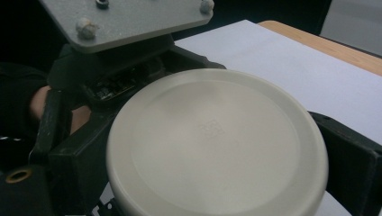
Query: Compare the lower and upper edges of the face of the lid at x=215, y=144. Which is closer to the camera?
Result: The lower edge.
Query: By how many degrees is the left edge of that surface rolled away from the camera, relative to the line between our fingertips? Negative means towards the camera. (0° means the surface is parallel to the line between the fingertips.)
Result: 0
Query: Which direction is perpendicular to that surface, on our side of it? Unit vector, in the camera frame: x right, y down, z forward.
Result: x=0.00, y=-0.67, z=-0.75
